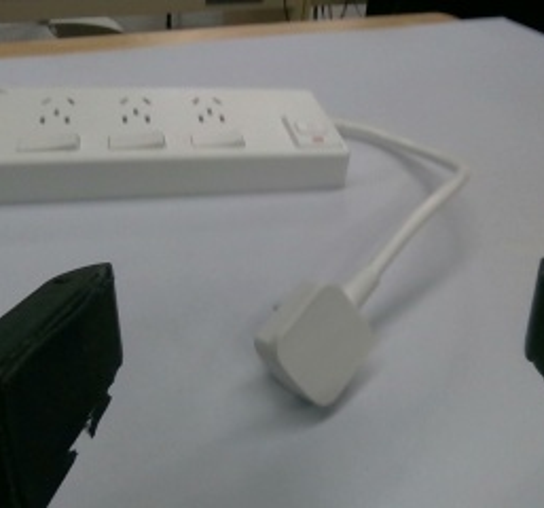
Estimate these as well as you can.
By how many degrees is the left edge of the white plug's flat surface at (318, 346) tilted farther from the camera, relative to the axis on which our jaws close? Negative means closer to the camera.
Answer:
-30
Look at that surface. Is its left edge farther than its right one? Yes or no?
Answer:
no
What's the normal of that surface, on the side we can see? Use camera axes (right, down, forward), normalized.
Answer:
[0.50, 0.02, -0.87]
